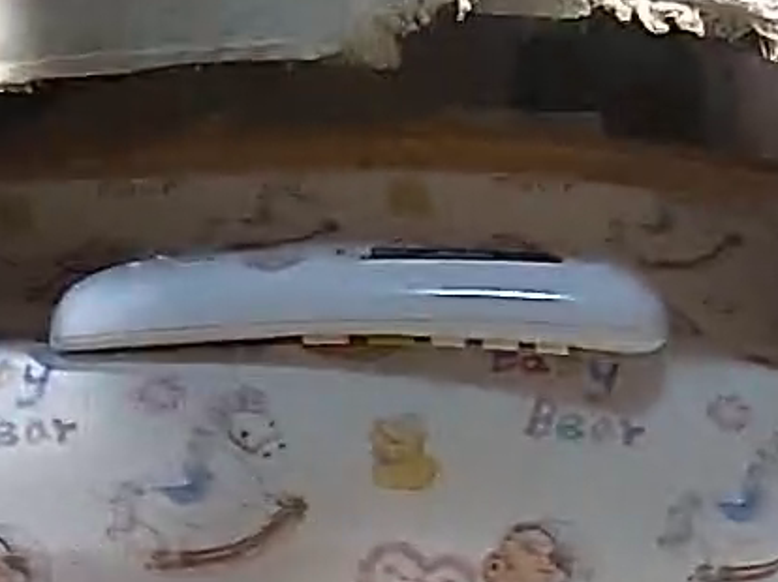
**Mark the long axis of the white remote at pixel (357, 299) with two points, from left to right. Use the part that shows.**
(44, 313) and (670, 319)

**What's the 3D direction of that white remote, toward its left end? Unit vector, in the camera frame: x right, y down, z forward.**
x=-0.99, y=-0.01, z=0.13

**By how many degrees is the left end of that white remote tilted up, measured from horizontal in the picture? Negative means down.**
1

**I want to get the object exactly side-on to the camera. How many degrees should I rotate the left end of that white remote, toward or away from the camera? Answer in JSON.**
{"turn": "toward", "degrees": 10}

